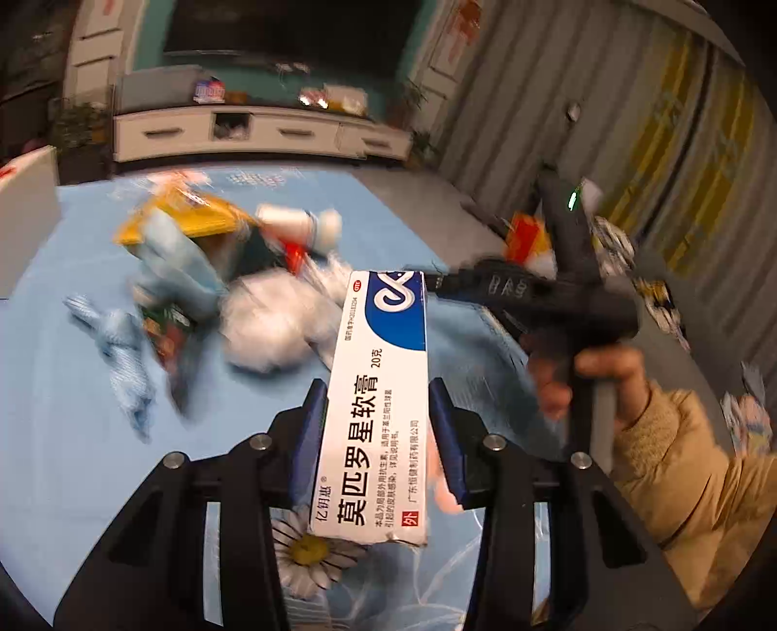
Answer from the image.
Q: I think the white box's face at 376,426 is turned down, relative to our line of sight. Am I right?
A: Nope.
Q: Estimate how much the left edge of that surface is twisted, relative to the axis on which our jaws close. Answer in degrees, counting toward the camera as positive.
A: -6
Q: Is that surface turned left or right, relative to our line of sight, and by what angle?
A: Left by 6 deg.
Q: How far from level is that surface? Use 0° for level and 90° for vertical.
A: 23 deg.
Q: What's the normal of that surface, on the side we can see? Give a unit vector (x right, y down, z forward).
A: x=-0.06, y=-0.67, z=-0.74
